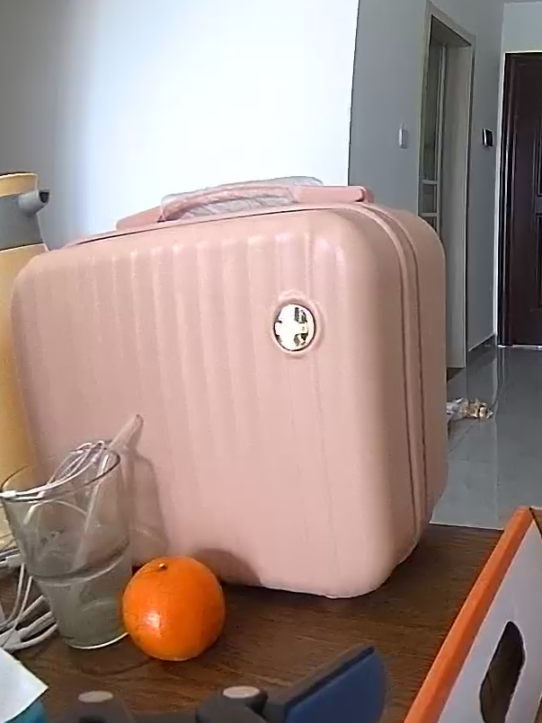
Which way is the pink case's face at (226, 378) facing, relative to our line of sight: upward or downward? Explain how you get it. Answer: Normal (right, down, forward): (-0.48, 0.23, -0.85)
Result: downward
